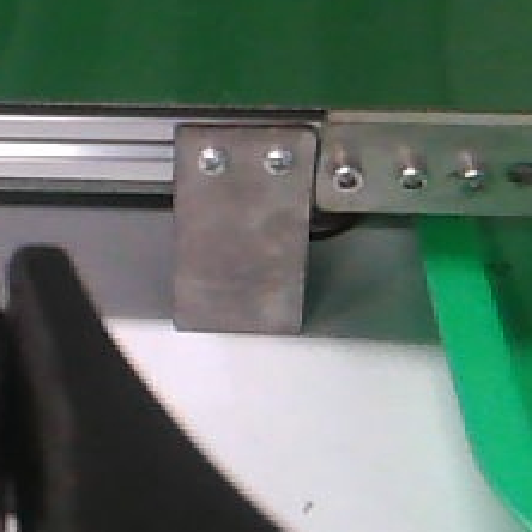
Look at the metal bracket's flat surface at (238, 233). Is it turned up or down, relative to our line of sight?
down
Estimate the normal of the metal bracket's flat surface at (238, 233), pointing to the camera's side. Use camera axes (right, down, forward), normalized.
[0.00, 0.70, -0.72]
